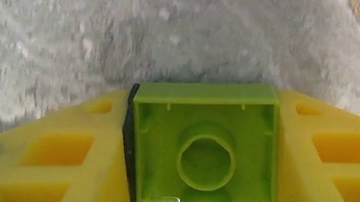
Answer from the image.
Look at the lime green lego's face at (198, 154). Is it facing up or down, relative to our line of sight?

down

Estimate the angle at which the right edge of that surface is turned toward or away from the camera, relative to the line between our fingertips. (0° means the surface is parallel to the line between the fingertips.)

toward the camera by 2 degrees

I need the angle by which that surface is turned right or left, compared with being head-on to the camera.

left by 3 degrees

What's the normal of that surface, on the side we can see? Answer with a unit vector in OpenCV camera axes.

[-0.10, 0.31, -0.94]

